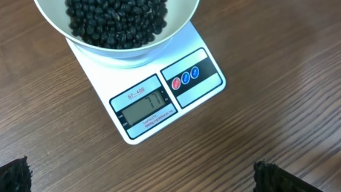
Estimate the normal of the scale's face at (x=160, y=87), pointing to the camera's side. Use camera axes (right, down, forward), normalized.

(0.27, -0.09, -0.96)

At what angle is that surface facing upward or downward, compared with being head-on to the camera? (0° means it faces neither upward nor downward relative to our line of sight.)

up by 7°

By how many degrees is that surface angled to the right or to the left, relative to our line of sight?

right by 13°

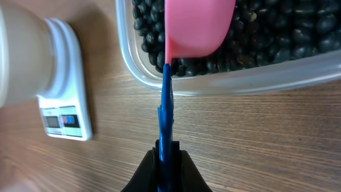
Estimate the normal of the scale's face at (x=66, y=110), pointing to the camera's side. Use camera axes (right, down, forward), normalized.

(-0.53, 0.18, -0.83)

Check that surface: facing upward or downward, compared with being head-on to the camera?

down

